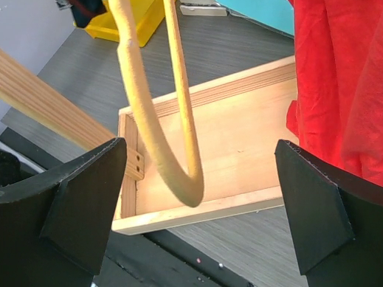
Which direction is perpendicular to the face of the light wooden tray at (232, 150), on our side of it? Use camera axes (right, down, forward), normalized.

x=-0.36, y=-0.38, z=-0.85

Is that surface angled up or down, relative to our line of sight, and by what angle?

22 degrees up

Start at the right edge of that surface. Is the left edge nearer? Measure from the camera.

nope

